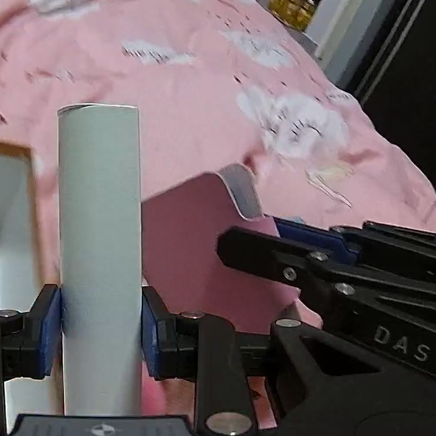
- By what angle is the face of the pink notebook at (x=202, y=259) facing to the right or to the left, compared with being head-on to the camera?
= 28 deg to the left
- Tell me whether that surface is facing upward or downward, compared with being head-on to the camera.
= Downward
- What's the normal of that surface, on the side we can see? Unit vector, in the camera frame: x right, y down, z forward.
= [-0.42, 0.15, -0.90]
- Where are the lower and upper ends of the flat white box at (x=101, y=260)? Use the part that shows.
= (x=106, y=416) and (x=96, y=104)
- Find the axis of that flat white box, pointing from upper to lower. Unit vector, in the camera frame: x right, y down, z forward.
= [0.04, 1.00, 0.00]
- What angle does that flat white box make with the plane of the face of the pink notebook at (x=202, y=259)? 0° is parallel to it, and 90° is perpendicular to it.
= 8 deg
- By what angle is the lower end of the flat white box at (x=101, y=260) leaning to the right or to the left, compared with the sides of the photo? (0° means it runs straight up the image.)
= 2 deg to the right
